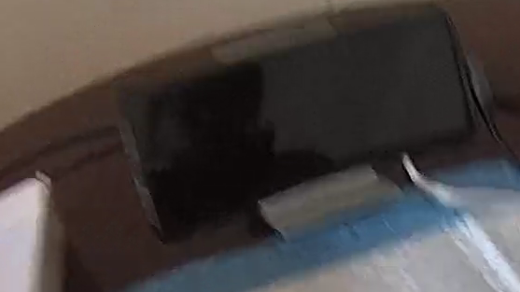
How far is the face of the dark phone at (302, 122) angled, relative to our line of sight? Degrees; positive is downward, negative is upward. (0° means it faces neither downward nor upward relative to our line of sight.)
-5
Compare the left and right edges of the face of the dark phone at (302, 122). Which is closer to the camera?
Left
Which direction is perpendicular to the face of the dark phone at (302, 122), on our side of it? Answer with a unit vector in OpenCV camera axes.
x=0.13, y=-0.05, z=-0.99
